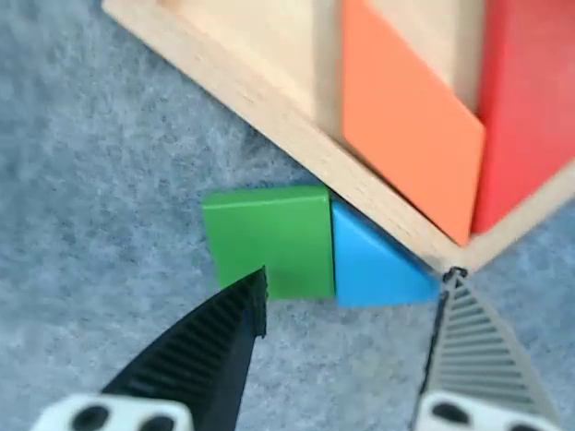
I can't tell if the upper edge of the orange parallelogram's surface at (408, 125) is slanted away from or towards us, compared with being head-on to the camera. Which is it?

Towards us.

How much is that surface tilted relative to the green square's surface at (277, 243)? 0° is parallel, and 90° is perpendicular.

2°.

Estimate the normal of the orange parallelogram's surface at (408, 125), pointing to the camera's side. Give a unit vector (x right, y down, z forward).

(-0.04, 0.43, -0.90)

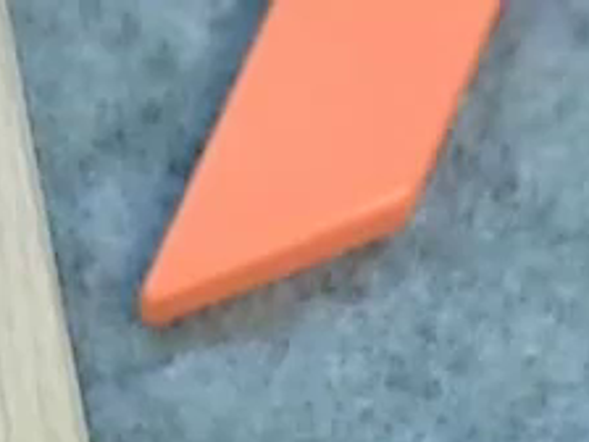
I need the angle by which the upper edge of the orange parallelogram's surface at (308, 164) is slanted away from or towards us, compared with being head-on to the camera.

Away from us by 31°.

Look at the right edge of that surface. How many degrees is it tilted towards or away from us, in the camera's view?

0°.

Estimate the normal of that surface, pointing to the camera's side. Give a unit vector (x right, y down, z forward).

(-0.01, -0.47, -0.88)

